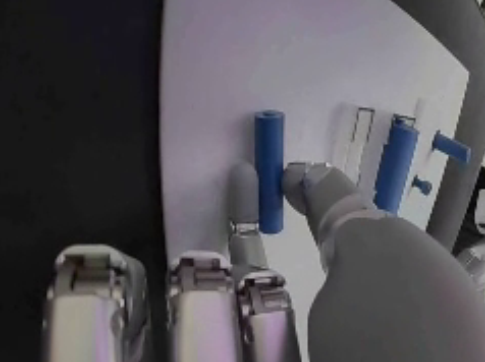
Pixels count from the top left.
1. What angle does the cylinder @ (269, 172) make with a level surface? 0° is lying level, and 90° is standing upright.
2 degrees
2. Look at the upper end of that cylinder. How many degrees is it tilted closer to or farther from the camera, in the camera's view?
closer to the camera by 20 degrees
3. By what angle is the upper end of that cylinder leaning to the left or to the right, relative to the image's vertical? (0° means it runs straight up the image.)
to the left by 1 degree
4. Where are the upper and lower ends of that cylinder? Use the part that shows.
(268, 110) and (271, 233)
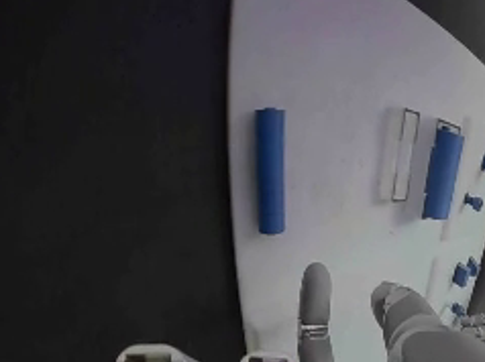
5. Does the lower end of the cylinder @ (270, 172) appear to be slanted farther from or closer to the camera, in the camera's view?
farther from the camera
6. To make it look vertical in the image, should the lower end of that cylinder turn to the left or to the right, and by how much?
turn it to the left by 1 degree
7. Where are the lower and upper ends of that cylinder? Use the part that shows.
(272, 234) and (270, 108)
